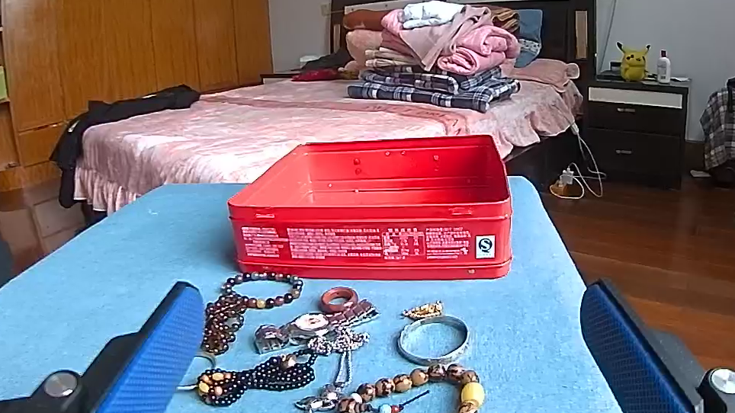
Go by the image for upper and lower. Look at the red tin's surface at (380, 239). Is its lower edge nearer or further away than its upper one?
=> further away
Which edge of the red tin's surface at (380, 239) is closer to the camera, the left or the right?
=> the right edge
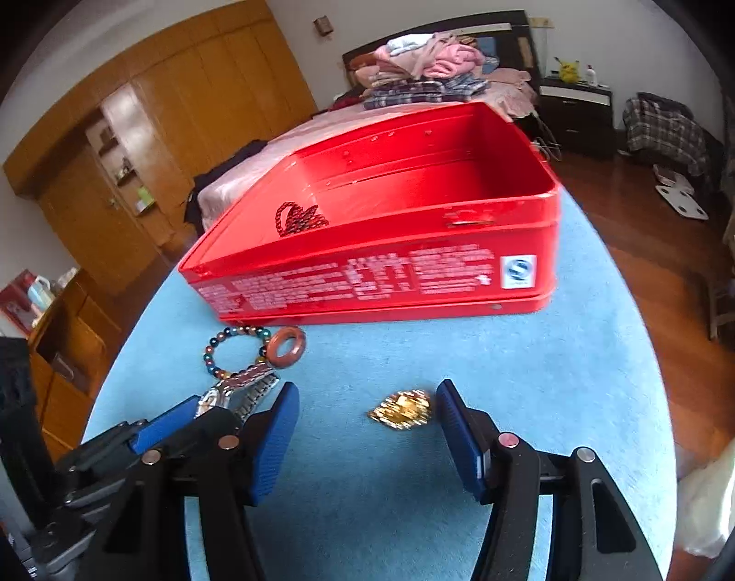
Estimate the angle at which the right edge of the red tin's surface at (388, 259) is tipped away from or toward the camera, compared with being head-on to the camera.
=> toward the camera by 12 deg
